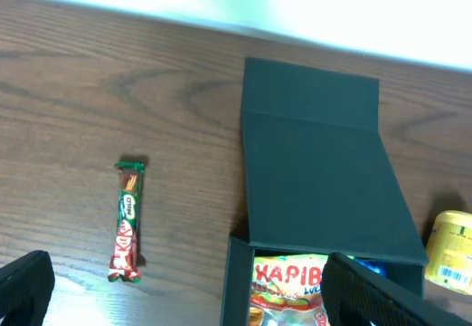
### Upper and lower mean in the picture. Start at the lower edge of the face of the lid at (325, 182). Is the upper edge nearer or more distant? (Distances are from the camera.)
more distant

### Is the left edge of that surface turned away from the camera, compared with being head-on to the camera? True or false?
false

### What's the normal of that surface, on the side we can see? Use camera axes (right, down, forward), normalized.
(0.30, -0.53, -0.79)

